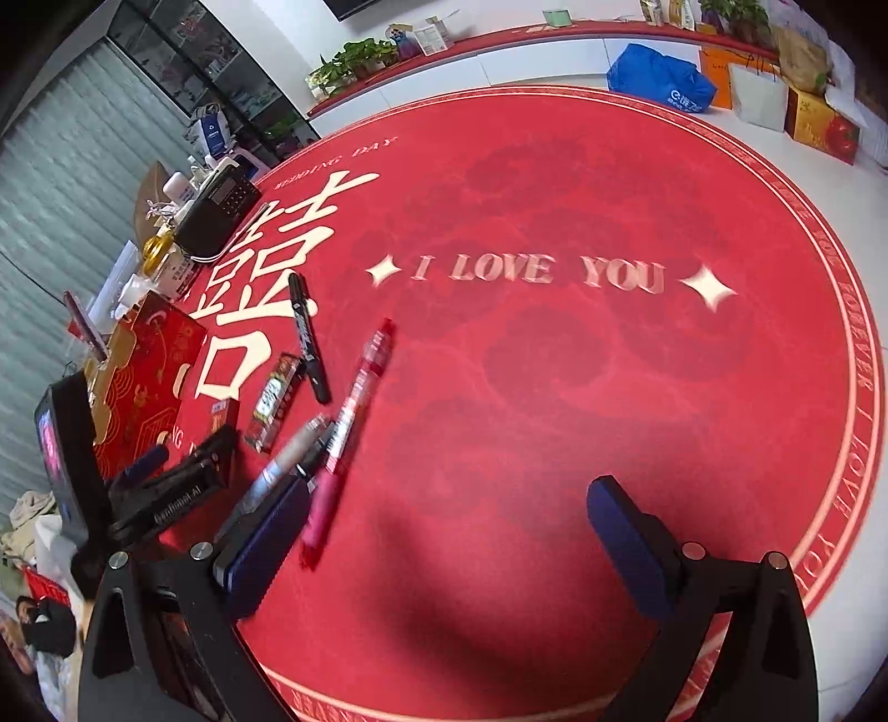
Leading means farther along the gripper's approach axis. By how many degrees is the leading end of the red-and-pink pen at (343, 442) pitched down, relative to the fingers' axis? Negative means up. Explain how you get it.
Ends: upper (388, 318); lower (306, 567)
Axis, lower to upper (right, down, forward): [0.26, -0.88, 0.41]
Fingers: [0.01, -0.20, 0.98]
Result: -53

